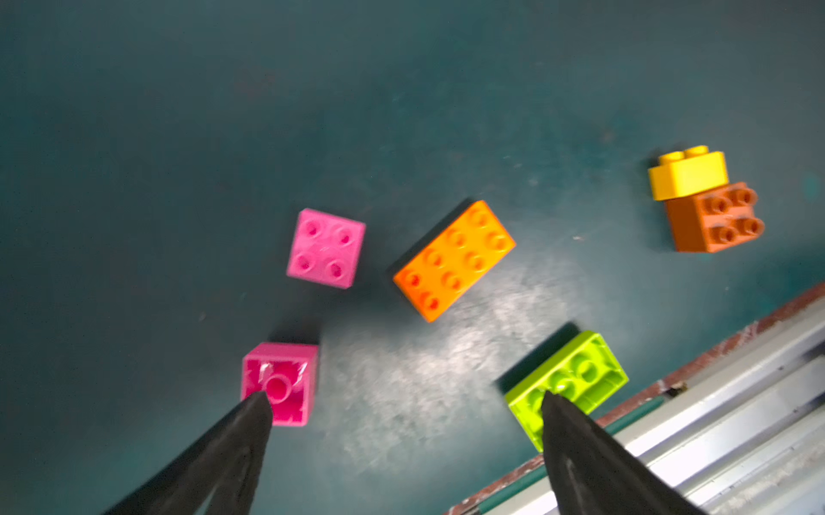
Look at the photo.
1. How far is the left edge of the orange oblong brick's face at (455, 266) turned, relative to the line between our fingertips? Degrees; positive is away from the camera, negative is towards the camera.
-2
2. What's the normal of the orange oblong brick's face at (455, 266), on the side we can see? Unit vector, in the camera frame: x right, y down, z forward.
[0.04, 0.01, -1.00]
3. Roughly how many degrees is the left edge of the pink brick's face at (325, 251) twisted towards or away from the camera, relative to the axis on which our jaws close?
Towards the camera by 4°.
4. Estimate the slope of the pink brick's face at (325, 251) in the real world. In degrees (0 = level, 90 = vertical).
2°.
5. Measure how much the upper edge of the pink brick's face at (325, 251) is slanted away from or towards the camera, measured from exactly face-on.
0°.
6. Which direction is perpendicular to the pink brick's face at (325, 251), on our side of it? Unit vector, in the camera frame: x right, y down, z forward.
[0.08, 0.01, -1.00]
